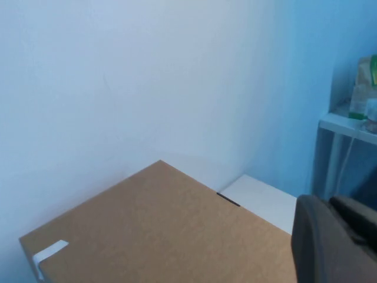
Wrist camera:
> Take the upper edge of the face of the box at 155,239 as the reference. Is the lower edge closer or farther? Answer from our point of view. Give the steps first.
Normal (right, down, forward): (-0.06, -0.85, -0.53)
Result: closer
